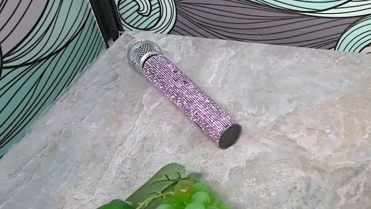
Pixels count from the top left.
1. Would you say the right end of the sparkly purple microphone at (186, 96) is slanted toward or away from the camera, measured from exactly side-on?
toward the camera
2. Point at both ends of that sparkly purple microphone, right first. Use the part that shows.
(235, 142) and (130, 44)
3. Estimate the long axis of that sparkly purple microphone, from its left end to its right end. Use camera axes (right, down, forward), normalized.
x=0.53, y=0.51, z=-0.68
